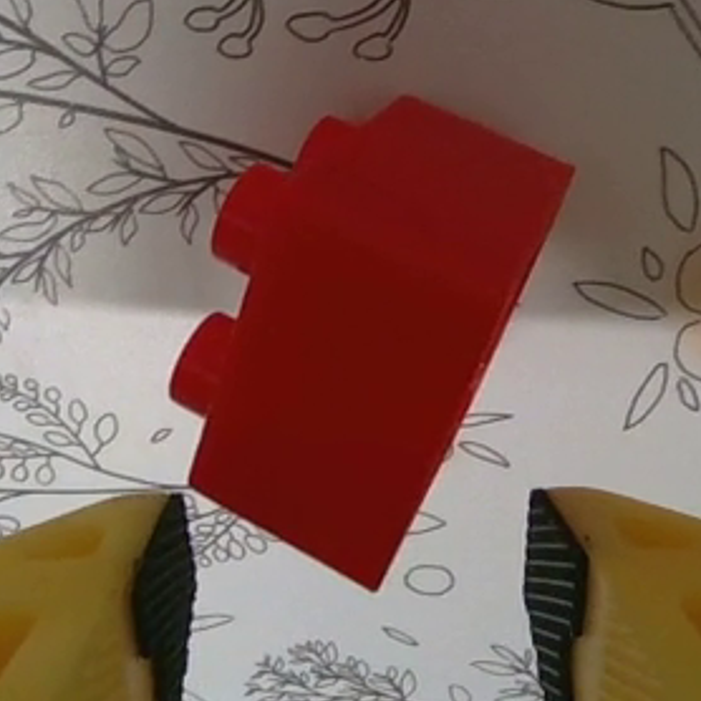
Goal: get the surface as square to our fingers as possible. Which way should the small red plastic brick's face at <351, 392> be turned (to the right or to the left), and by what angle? turn it 13 degrees right
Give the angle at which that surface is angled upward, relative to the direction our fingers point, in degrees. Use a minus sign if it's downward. 11
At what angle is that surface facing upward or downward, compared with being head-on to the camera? 28 degrees down
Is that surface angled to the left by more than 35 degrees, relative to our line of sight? no
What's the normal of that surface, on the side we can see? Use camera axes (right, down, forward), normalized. x=-0.21, y=0.42, z=-0.88
